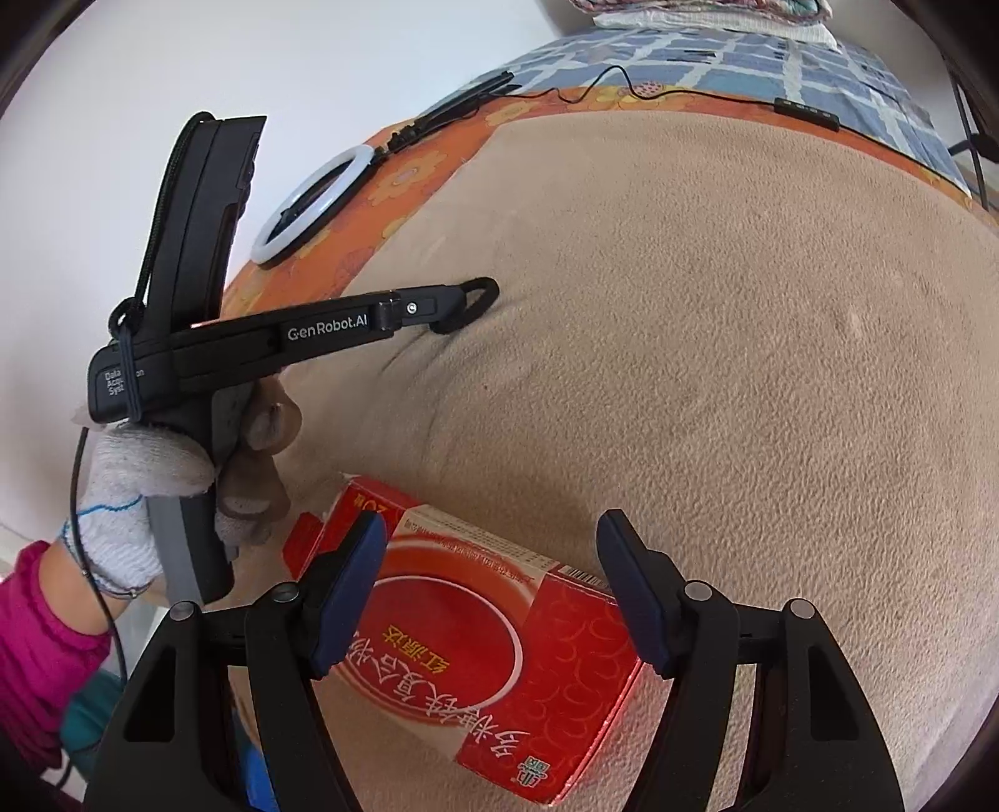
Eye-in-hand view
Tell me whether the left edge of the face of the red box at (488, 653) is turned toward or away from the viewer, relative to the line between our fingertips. away from the viewer
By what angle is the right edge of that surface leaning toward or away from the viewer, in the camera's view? toward the viewer by 21 degrees
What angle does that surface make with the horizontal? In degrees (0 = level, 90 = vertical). 3 degrees
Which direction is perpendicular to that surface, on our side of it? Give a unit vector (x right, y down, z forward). x=-0.34, y=-0.45, z=-0.83
